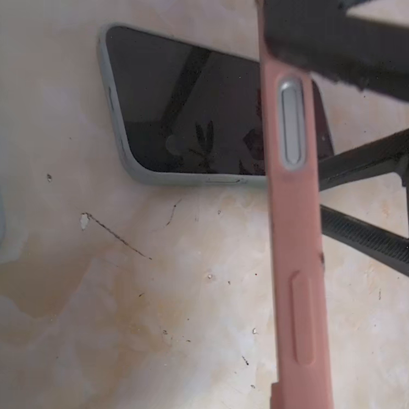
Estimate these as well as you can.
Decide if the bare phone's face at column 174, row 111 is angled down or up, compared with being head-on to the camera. up
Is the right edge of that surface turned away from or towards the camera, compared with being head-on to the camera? away
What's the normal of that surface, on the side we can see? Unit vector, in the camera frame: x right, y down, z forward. (0.46, -0.38, -0.80)
